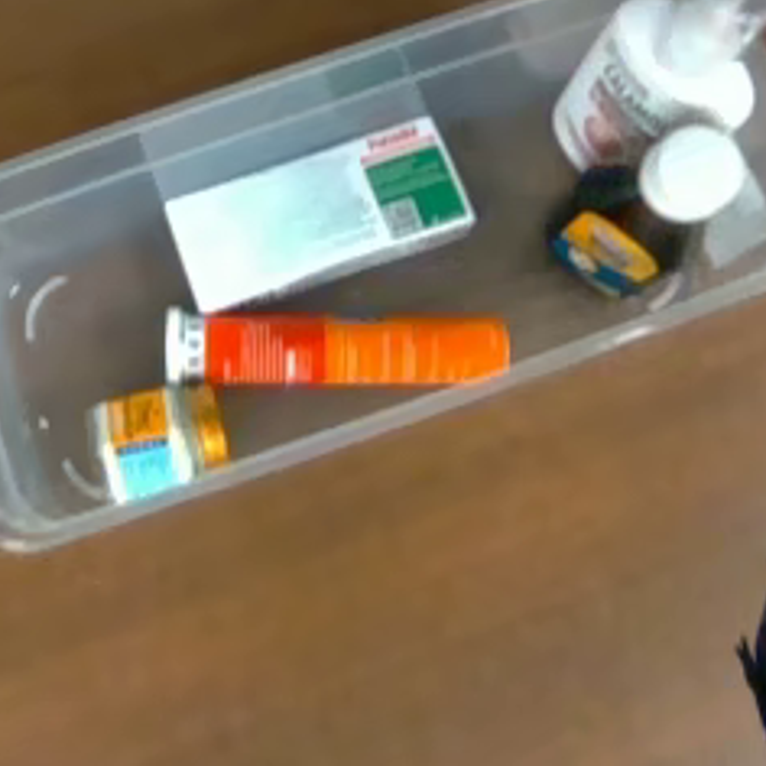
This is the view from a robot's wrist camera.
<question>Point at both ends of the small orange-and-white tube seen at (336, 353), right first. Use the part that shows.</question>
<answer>(508, 353) and (167, 352)</answer>
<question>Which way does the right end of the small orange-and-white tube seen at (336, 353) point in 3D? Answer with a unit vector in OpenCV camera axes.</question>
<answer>(1.00, -0.01, 0.09)</answer>
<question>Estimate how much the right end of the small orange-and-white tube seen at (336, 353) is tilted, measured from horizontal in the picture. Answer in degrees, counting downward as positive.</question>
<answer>0</answer>
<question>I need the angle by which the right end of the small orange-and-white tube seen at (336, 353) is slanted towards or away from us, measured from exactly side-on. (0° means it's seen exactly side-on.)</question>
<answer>3 degrees away</answer>
